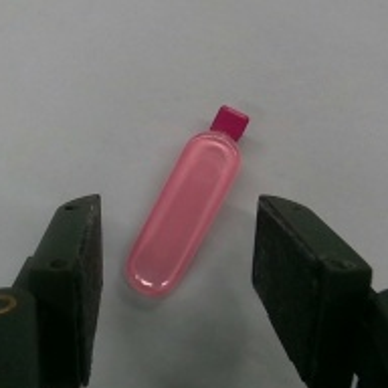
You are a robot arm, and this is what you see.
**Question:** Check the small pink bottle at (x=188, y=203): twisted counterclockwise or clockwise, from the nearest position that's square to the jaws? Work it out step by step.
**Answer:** Ends: upper (x=237, y=111); lower (x=141, y=293)
Axis, lower to upper (right, down, forward): [0.46, -0.89, -0.04]
Fingers: [-0.11, -0.28, 0.95]
Result: CW.

